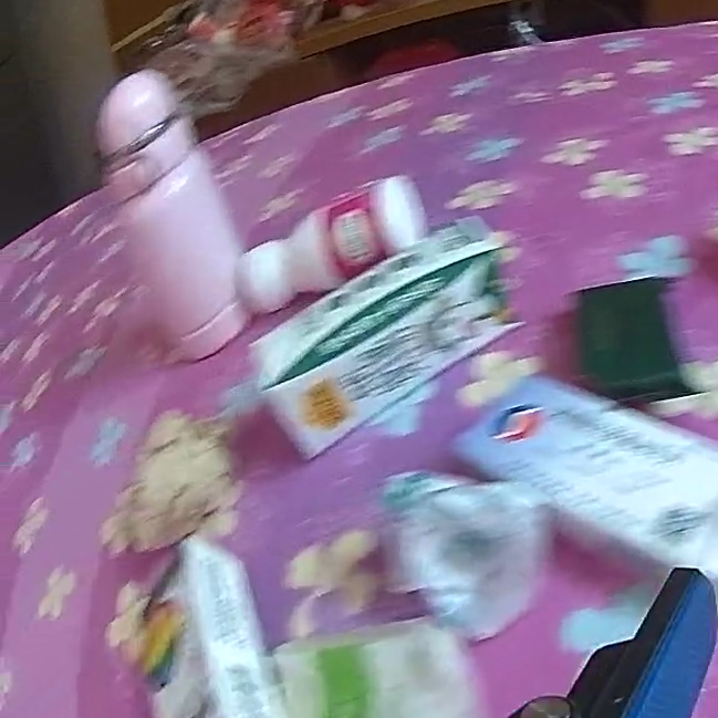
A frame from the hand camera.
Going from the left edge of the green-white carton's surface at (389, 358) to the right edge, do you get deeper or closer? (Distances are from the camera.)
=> Deeper
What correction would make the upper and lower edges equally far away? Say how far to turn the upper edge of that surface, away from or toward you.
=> Turn it away from me by 36°
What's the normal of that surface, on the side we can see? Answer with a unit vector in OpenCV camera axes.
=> (0.31, 0.55, -0.77)
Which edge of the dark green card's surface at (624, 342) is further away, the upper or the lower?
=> Upper
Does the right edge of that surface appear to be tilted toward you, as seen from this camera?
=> Yes
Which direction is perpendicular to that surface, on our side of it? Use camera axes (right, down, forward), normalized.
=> (-0.48, -0.72, -0.49)
